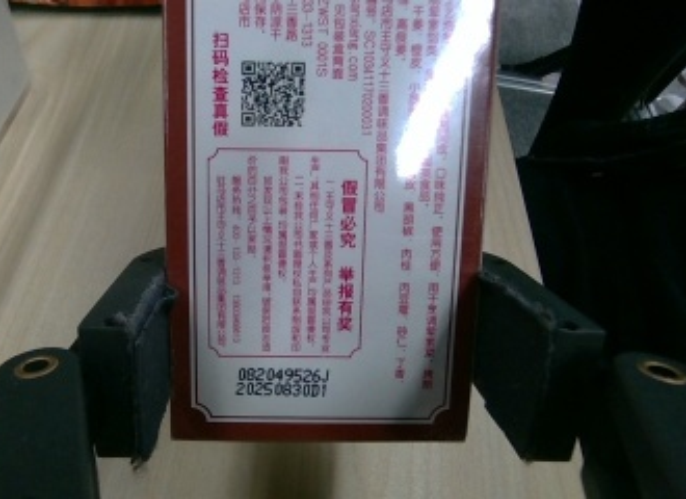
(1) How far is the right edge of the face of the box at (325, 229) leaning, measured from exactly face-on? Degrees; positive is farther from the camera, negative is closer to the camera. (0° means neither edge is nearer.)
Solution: 6
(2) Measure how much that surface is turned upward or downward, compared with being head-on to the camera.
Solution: Down by 4°
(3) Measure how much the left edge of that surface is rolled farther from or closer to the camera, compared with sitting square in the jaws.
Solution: 0°
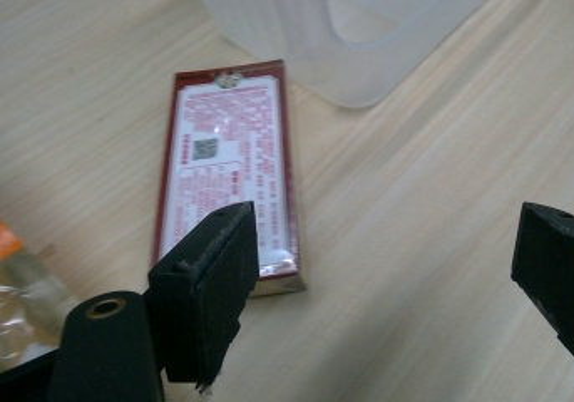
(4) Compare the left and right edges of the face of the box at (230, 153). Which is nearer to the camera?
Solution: Right
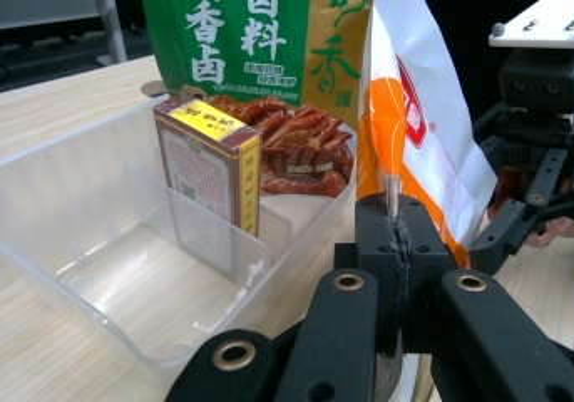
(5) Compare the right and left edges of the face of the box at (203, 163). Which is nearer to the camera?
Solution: Right
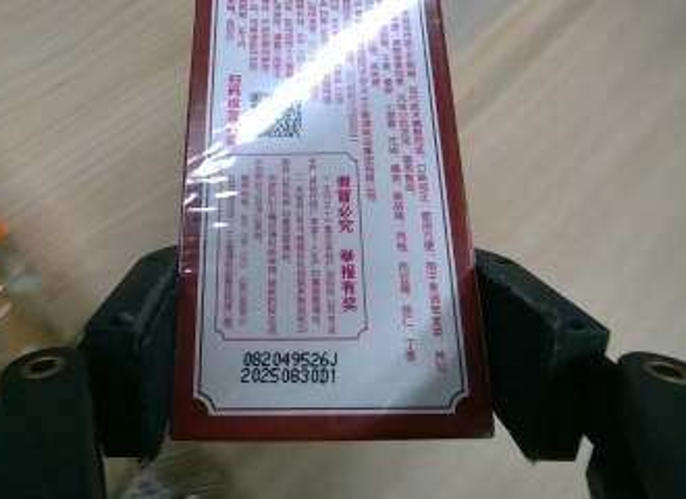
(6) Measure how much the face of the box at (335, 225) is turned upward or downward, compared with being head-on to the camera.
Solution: Up by 19°
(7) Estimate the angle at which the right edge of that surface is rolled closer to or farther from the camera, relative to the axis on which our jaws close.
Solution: Closer by 1°
